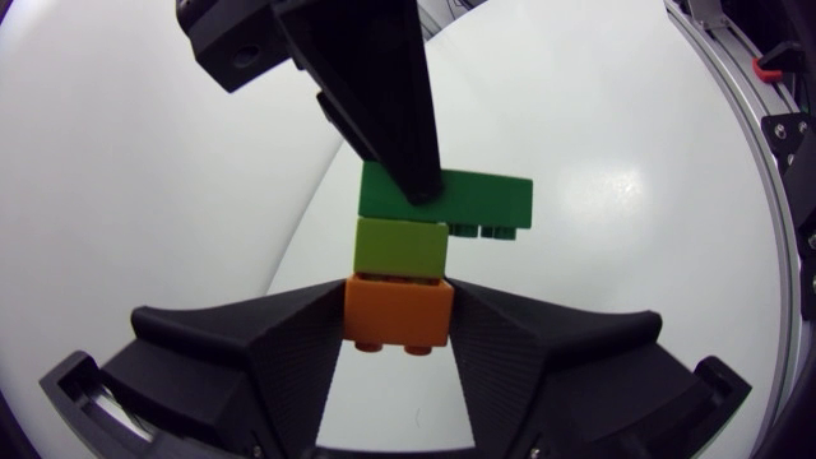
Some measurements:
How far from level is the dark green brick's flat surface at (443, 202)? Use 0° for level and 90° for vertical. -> 56 degrees
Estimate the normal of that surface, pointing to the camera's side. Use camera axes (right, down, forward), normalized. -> [0.05, -0.02, -1.00]
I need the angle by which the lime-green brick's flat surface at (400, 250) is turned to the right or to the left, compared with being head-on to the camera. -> to the right by 2 degrees
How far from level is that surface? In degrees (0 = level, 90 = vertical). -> 56 degrees
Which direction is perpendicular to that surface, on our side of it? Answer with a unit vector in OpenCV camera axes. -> [0.05, 0.00, -1.00]
